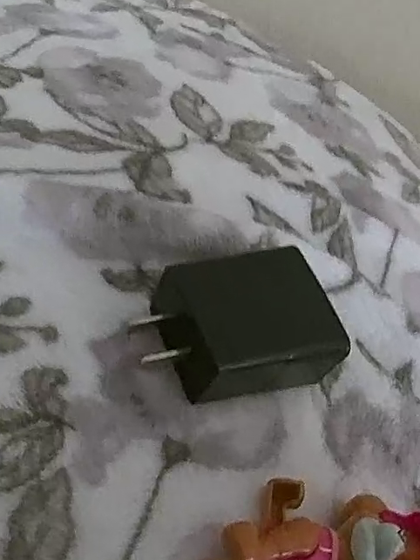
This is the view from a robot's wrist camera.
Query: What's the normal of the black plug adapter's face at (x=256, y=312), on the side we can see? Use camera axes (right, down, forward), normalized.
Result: [0.31, -0.56, -0.77]
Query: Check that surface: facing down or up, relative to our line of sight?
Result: Up
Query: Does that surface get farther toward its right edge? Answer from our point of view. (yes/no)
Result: Yes
